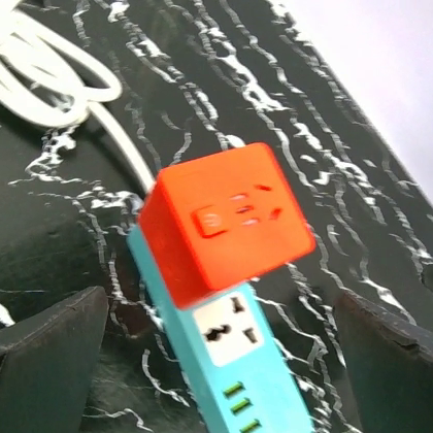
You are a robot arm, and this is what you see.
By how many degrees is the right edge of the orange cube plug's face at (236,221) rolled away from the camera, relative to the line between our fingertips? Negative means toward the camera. 21
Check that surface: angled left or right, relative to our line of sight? right
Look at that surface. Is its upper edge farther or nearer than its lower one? farther
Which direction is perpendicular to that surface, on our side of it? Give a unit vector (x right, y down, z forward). [0.34, -0.34, -0.88]
